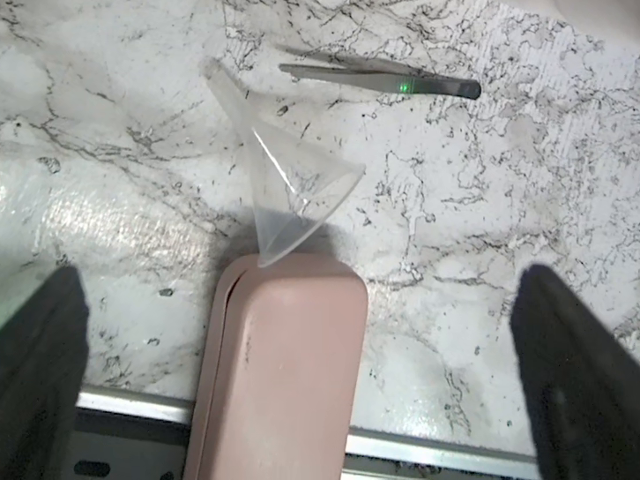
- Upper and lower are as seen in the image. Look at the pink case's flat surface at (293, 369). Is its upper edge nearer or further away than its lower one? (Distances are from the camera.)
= nearer
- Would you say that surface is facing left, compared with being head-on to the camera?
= nope
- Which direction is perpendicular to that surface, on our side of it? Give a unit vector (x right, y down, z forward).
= x=0.49, y=0.37, z=-0.79
